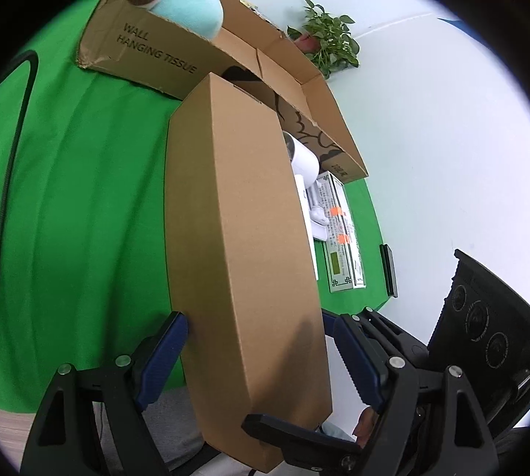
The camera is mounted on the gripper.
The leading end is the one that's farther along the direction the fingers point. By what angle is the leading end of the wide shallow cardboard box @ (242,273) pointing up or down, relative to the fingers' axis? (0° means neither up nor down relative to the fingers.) 62 degrees up
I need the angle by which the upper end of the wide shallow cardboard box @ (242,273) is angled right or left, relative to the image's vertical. 7 degrees left
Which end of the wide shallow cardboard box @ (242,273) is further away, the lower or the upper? the upper end
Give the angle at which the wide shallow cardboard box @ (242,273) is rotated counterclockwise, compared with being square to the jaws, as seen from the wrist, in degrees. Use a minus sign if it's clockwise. 9
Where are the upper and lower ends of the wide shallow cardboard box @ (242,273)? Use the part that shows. (224,72) and (271,471)
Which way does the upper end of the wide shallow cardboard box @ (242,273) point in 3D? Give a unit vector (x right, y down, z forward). [-0.14, -0.95, 0.29]
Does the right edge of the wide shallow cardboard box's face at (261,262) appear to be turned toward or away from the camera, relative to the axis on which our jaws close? away from the camera
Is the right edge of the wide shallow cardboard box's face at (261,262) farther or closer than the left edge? farther
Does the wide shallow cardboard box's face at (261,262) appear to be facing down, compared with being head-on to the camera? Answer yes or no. no
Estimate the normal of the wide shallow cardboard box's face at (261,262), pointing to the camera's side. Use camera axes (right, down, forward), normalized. [0.70, -0.33, -0.64]
